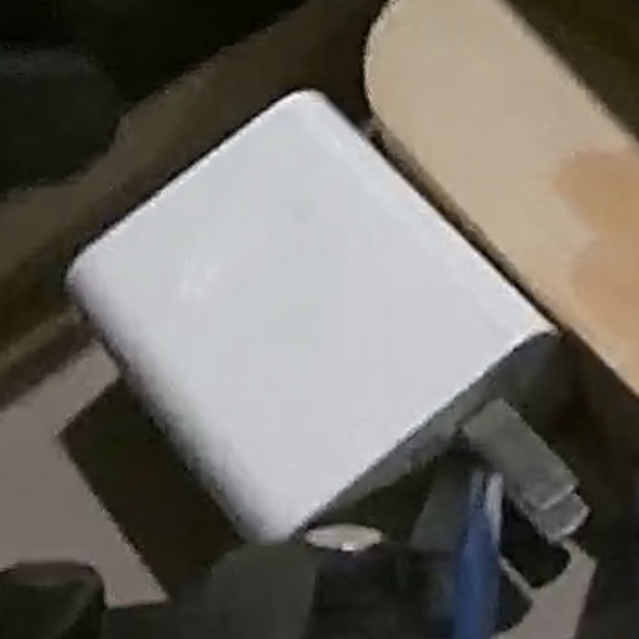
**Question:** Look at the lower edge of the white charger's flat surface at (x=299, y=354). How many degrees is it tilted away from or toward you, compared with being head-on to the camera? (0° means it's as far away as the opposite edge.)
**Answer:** 28° toward

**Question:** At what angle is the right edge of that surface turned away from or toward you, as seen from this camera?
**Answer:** 16° toward

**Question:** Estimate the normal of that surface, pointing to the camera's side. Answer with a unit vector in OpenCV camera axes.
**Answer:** x=-0.23, y=-0.47, z=-0.85

